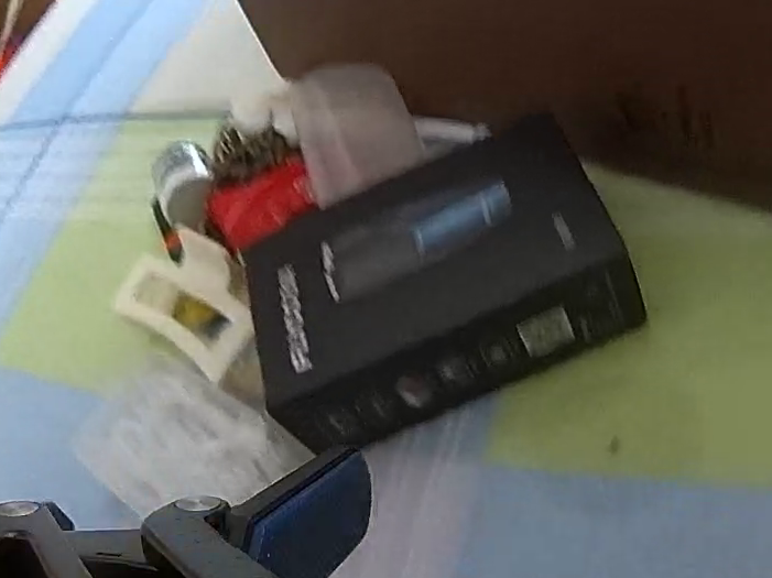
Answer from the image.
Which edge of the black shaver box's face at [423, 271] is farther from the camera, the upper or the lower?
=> The upper edge.
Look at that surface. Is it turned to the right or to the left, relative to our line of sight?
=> Left.
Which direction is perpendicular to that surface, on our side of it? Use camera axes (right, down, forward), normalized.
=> x=-0.38, y=-0.56, z=-0.73
